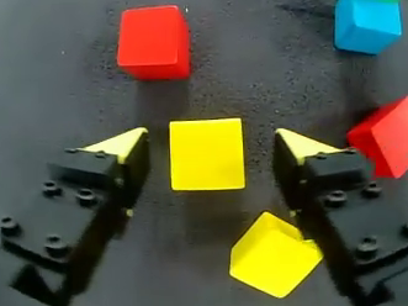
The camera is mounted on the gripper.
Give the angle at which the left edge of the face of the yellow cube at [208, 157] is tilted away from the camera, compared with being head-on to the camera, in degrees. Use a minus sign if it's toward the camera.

3

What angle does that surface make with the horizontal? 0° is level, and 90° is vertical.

3°

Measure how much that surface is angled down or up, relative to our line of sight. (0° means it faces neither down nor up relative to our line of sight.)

5° down

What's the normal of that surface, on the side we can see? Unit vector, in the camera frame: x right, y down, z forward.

x=-0.08, y=0.06, z=-0.99

